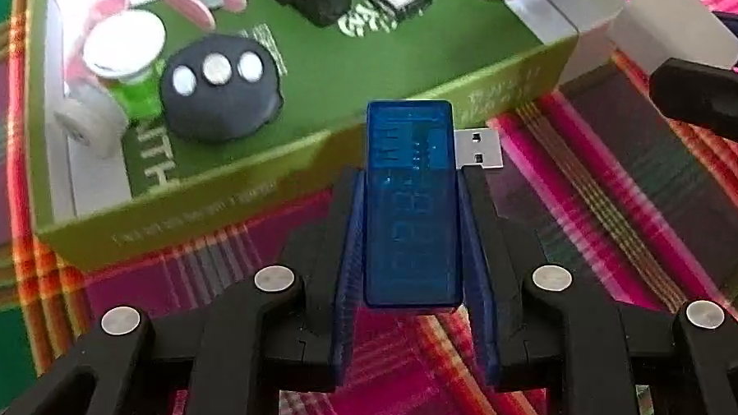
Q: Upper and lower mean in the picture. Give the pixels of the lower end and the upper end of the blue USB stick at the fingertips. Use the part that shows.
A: (412, 311) and (412, 101)
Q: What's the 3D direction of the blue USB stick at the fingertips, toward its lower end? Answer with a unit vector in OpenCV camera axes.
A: [-0.04, 0.96, -0.29]
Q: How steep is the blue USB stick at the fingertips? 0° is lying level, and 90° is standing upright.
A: 8°
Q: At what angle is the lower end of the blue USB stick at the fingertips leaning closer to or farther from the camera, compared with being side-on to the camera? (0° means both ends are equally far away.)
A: Closer to the camera by 18°
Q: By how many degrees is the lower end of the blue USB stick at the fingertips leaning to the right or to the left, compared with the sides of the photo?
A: 0°
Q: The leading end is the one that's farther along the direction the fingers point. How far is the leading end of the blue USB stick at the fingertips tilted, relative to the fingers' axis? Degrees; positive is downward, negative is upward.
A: -40
